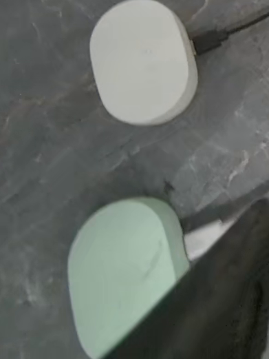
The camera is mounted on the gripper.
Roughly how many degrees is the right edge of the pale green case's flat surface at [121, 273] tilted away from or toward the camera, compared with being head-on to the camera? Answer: 25 deg toward.
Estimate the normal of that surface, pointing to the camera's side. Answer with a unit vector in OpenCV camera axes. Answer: x=-0.43, y=0.01, z=-0.90
